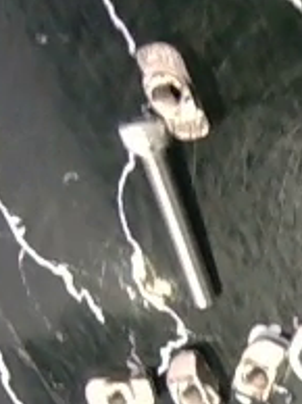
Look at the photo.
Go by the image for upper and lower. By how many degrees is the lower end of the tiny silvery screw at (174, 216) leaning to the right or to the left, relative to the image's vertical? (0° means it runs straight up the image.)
To the right by 20 deg
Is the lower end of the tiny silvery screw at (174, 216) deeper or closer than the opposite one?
Deeper
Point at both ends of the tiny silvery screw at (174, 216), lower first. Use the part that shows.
(207, 307) and (139, 119)
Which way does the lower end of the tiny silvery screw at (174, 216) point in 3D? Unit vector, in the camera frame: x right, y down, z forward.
[0.29, 0.94, 0.18]
